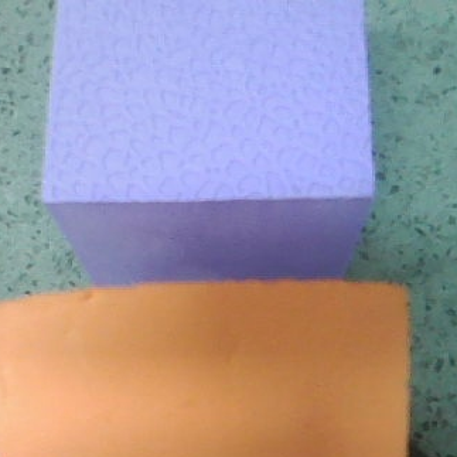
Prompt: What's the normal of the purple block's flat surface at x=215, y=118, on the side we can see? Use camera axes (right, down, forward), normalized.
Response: (-0.05, -0.41, -0.91)

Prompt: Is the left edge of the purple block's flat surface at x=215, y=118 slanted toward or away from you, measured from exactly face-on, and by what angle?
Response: away by 5°

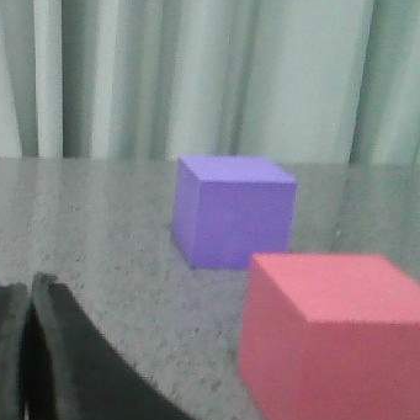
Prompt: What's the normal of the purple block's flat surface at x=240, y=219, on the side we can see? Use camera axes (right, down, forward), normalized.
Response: (0.25, 0.33, -0.91)

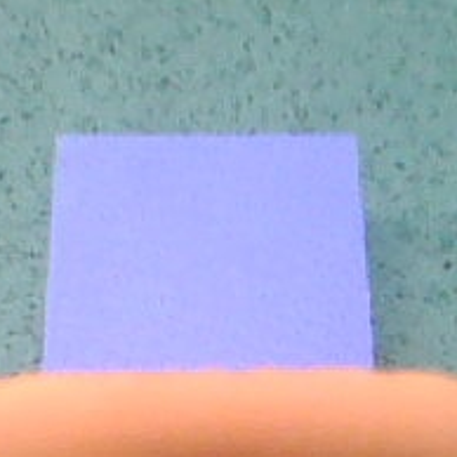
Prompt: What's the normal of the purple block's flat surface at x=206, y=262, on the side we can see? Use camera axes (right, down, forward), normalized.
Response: (0.02, -0.58, -0.81)

